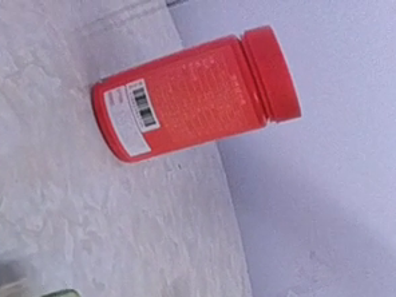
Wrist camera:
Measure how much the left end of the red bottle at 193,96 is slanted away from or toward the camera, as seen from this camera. 8 degrees away from the camera.
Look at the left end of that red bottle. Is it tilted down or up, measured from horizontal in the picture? Down.
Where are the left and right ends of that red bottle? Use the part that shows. 100,130 and 287,66
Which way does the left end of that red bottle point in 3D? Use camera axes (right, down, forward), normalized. (-0.94, 0.31, 0.16)
